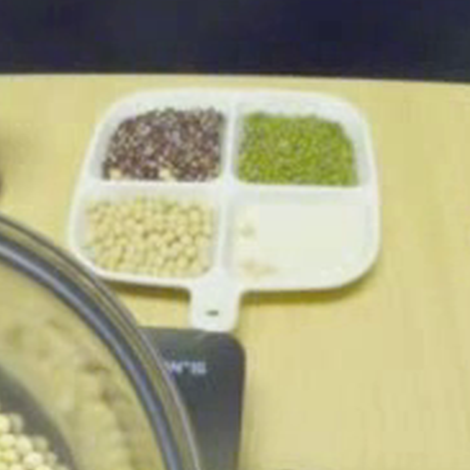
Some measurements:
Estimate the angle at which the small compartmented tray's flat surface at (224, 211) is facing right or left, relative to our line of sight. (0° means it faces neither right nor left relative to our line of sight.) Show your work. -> Normal (right, down, forward): (-0.06, -0.69, -0.72)
Result: 5 degrees left
